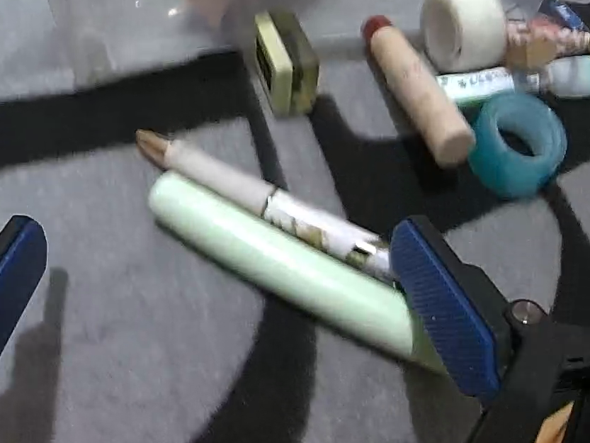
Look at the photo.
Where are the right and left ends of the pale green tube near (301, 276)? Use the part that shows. (452, 354) and (154, 184)
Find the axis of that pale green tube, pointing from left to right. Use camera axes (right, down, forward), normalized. x=0.86, y=0.49, z=-0.17
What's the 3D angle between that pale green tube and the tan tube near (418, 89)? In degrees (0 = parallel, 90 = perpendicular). 52 deg
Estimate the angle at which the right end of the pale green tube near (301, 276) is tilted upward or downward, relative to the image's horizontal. Down by 30 deg
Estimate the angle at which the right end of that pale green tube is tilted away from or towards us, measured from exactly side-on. Towards by 6 deg
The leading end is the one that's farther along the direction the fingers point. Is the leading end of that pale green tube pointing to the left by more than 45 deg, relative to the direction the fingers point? Yes
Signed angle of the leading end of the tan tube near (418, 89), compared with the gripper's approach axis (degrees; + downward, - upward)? -21
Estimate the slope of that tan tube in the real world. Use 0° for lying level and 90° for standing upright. 11 deg
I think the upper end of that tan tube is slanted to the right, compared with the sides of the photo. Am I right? No
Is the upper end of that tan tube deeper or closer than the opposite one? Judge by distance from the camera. Deeper
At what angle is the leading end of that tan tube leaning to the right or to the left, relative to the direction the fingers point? Left by 1 deg
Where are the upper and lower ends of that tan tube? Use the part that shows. (370, 18) and (462, 162)
